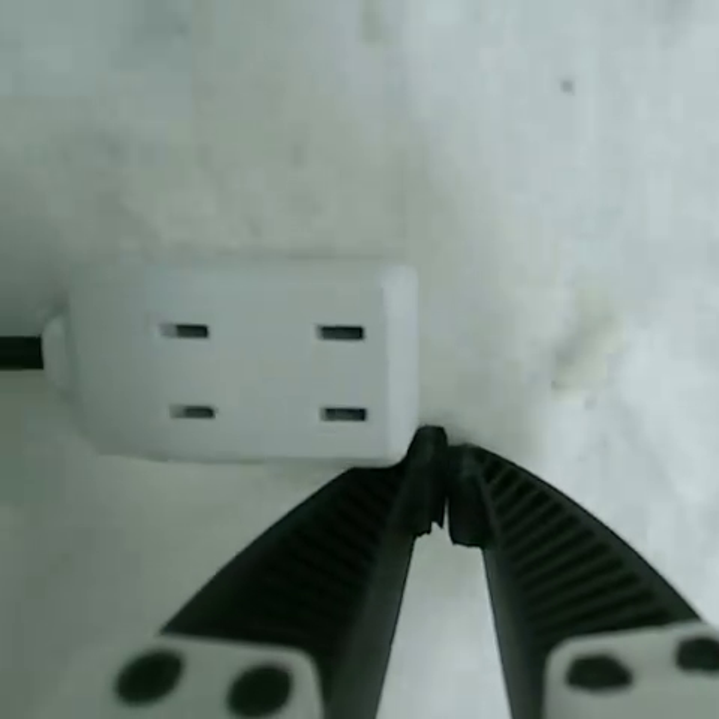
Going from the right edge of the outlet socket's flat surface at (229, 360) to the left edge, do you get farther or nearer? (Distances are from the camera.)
Farther.

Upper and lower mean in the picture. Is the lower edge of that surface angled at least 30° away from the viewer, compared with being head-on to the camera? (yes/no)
No.

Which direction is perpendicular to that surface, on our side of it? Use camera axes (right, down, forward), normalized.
[-0.23, 0.25, -0.94]

